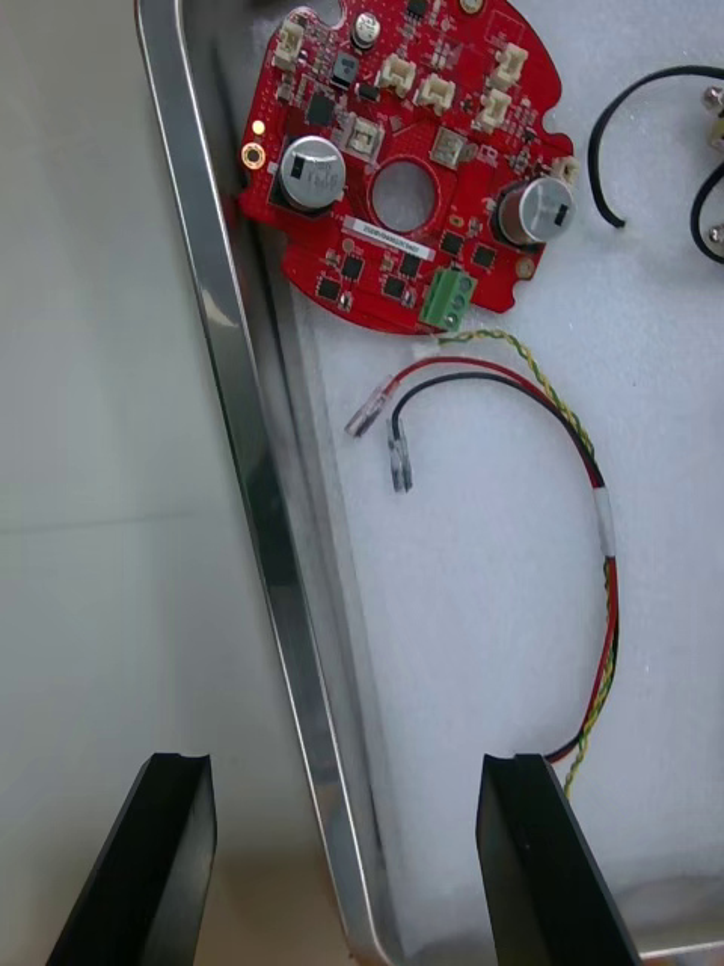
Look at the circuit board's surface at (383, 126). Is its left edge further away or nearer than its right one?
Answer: Nearer.
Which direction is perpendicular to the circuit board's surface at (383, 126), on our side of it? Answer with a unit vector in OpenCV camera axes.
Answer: [0.20, 0.35, -0.91]
